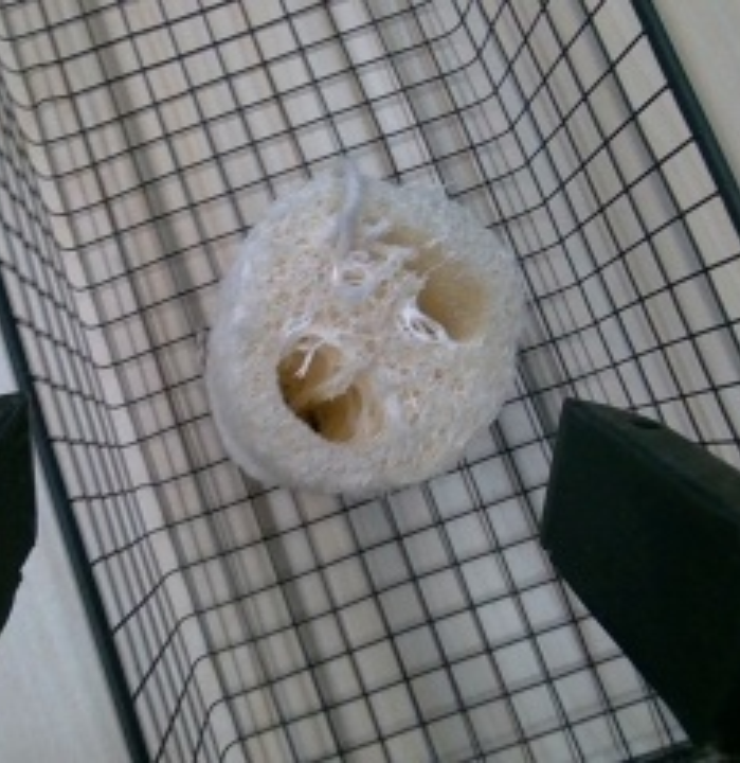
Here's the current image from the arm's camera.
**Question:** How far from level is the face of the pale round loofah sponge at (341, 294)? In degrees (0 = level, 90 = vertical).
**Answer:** 15 degrees.

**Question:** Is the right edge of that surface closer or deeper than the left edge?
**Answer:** Deeper.

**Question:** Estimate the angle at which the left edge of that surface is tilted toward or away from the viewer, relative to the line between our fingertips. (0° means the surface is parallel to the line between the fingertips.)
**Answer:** Toward by 5 degrees.

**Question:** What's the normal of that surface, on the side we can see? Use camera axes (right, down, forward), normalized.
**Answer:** x=0.30, y=0.10, z=-0.95

